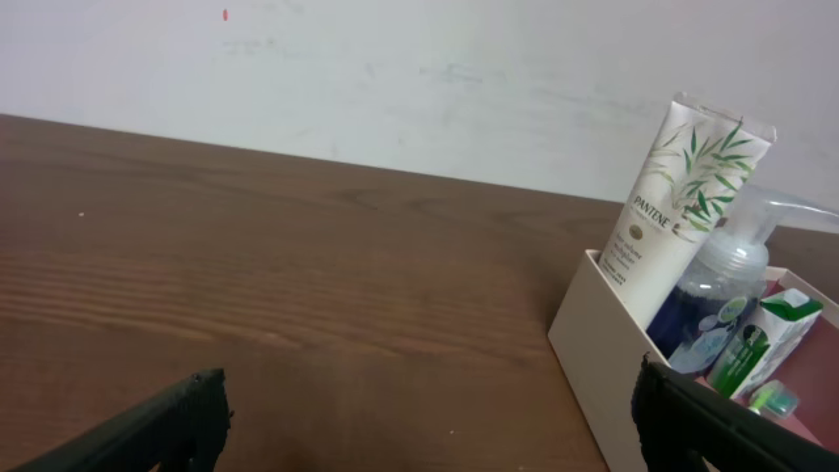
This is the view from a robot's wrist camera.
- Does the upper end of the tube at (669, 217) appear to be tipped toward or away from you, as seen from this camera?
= toward
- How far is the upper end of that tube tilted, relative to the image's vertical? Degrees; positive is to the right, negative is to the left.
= 27
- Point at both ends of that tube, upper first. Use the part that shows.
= (727, 104) and (617, 316)
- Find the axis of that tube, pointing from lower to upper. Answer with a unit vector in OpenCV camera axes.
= [0.21, -0.87, -0.45]
